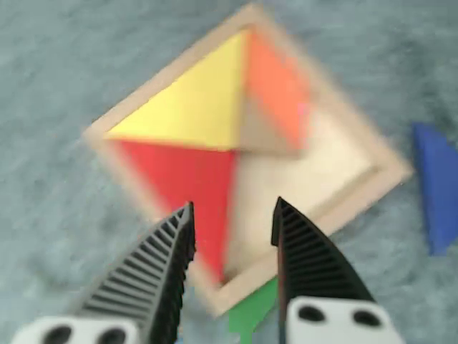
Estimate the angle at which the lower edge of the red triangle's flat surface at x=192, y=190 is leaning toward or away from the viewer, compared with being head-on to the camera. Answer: 4 deg toward the viewer
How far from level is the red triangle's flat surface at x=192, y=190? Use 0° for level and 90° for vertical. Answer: 1 deg
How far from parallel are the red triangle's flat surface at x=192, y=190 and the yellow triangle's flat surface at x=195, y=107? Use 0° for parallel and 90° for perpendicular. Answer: 2 deg
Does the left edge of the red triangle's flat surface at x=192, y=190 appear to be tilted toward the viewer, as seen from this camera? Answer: no
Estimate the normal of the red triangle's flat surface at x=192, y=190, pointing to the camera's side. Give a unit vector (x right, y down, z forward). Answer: (-0.09, -0.12, -0.99)
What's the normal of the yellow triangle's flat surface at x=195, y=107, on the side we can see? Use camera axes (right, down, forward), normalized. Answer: (-0.08, -0.15, -0.99)
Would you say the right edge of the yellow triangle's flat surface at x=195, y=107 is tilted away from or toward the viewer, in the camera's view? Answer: toward the viewer
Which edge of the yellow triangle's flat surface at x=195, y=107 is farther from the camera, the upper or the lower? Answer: the upper edge
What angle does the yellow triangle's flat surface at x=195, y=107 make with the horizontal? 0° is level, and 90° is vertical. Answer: 2 deg
